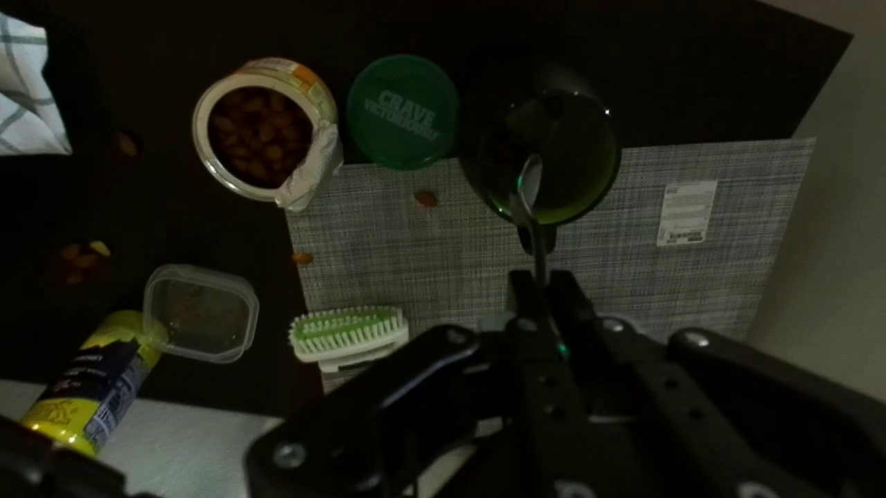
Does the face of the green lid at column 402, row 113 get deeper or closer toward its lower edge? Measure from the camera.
deeper

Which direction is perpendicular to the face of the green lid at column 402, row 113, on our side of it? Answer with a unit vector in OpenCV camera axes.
[0.03, 0.48, -0.88]

